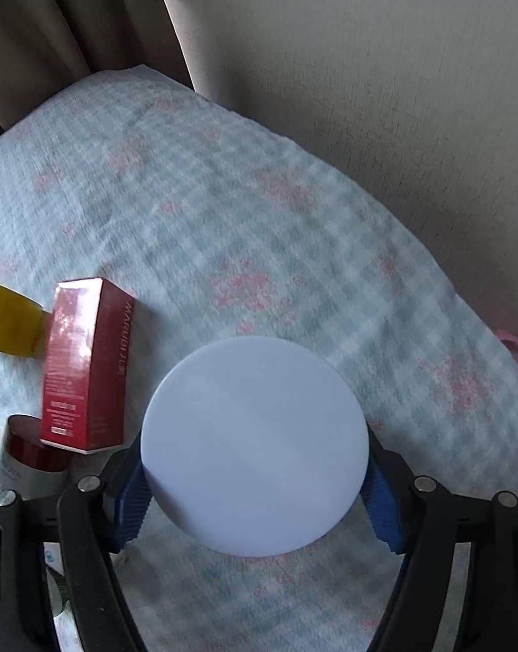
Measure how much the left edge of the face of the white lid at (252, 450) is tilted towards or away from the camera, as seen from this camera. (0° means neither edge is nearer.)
3 degrees away from the camera.

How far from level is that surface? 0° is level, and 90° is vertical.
2 degrees.

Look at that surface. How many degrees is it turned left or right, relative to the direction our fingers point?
3 degrees left.

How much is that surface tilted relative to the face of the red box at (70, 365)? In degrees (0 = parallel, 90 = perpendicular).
6 degrees.

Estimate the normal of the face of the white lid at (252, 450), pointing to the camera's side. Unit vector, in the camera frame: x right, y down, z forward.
x=-0.03, y=-0.30, z=-0.95

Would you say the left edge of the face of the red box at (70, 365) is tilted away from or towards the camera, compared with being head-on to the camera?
Away from the camera.

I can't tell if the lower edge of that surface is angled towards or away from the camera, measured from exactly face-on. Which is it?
Towards the camera.

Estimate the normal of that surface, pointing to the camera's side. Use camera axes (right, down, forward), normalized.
x=-0.10, y=-0.24, z=-0.96

